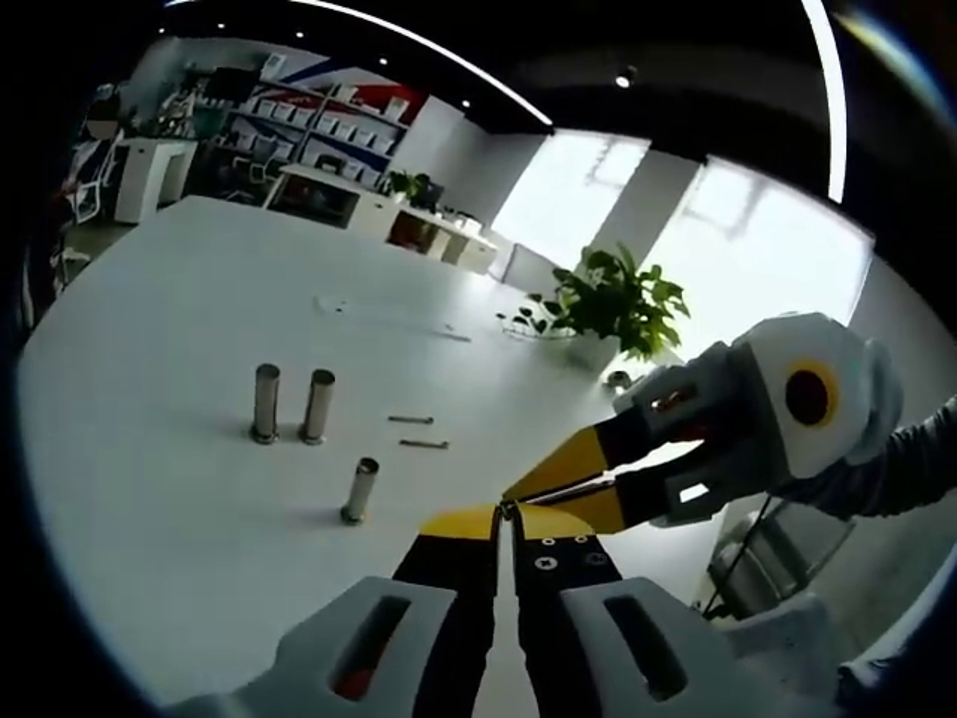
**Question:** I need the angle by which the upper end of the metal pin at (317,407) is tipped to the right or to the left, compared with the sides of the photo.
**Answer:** 12 degrees to the right

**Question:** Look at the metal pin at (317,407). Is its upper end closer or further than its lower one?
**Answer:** closer

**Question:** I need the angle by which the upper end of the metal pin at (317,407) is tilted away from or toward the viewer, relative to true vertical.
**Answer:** 1 degree away from the viewer

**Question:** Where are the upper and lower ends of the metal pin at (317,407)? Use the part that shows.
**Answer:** (326,370) and (309,444)

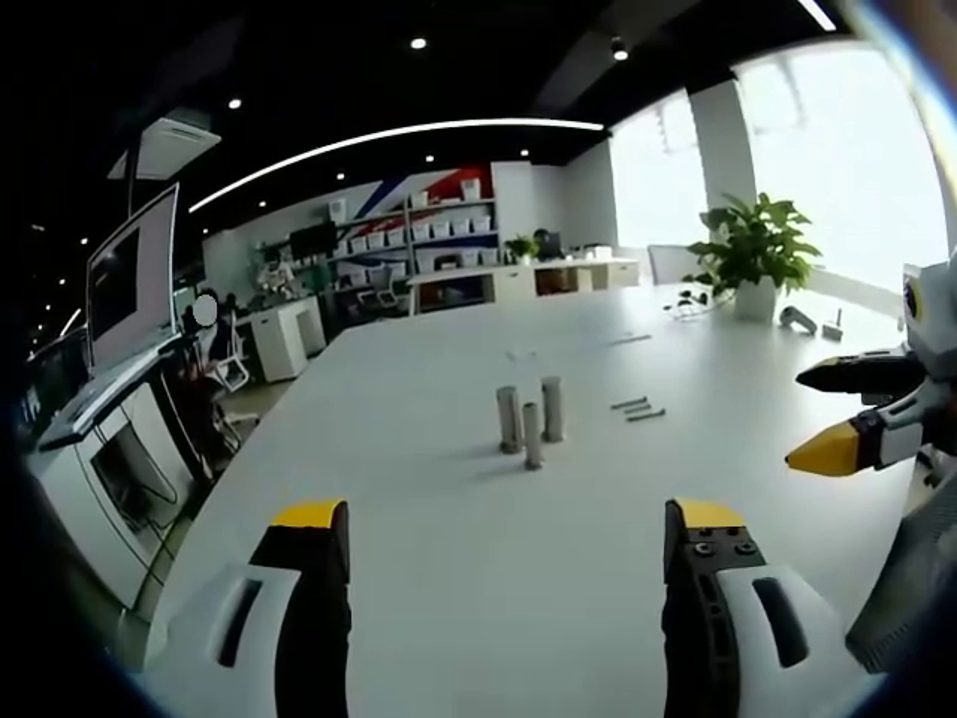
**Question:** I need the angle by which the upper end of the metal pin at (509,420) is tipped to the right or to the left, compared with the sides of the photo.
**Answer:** 5 degrees to the left

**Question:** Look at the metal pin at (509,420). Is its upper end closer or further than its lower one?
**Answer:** closer

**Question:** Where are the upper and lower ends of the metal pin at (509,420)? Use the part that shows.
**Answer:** (506,386) and (512,453)

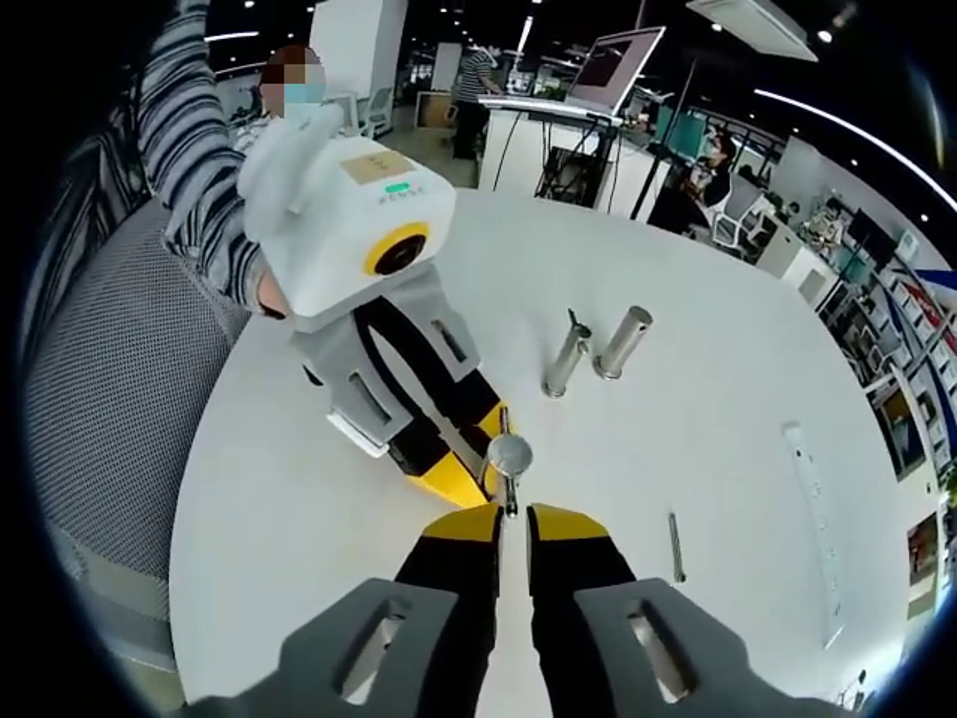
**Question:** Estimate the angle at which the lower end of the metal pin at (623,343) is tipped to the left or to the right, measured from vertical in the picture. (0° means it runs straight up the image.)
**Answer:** 33 degrees to the left

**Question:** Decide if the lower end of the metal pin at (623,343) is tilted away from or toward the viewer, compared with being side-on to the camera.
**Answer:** away from the viewer

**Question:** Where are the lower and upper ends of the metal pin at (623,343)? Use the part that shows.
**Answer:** (600,376) and (644,309)

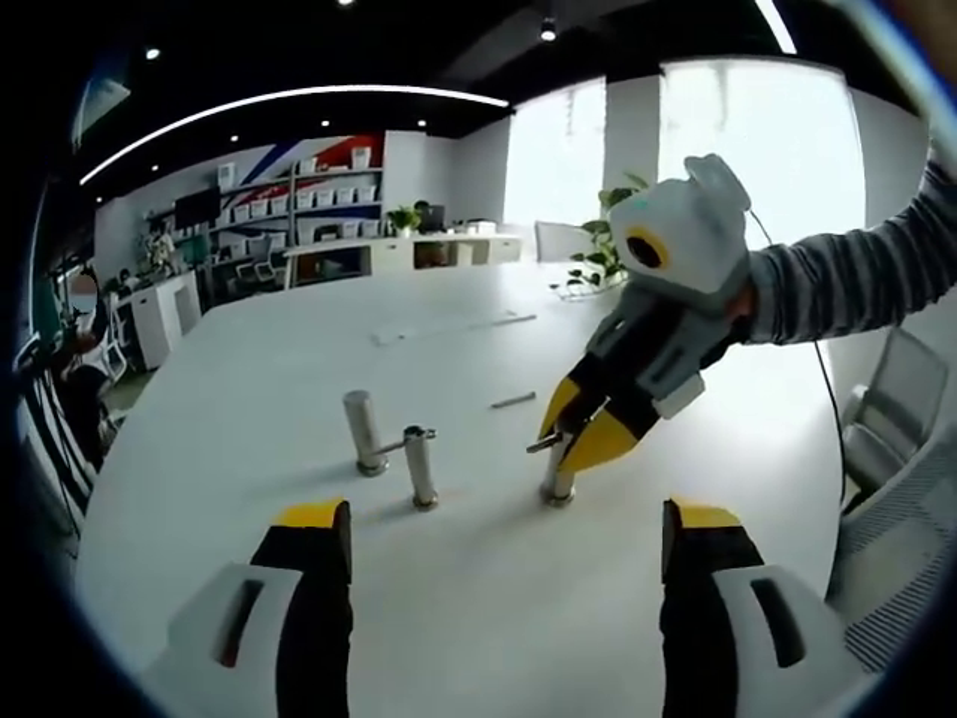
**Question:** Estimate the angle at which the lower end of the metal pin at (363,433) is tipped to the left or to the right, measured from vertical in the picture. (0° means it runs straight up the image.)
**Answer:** 14 degrees to the right

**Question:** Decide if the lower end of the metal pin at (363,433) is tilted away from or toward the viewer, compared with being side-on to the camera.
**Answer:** away from the viewer

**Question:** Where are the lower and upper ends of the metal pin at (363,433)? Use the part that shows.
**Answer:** (374,475) and (354,390)

